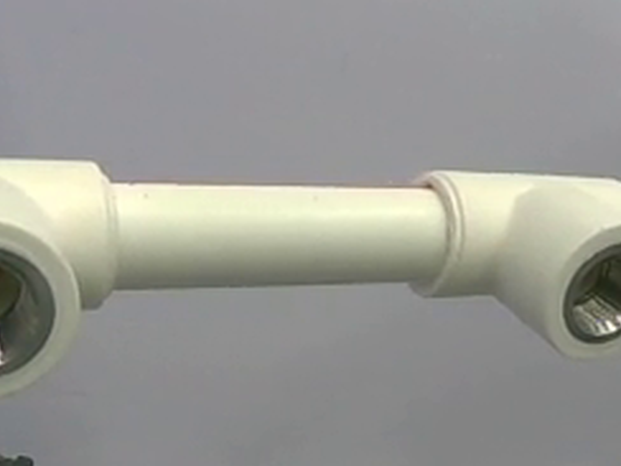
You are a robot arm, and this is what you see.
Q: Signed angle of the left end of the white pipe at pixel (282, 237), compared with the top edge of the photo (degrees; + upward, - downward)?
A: -1
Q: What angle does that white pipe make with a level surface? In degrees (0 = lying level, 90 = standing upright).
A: 0 degrees.
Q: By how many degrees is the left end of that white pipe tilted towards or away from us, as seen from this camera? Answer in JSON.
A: {"direction": "towards", "degrees": 26}
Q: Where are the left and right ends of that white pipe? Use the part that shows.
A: (115, 239) and (446, 236)
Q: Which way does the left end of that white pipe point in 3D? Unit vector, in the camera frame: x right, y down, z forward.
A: [-0.89, 0.01, -0.45]
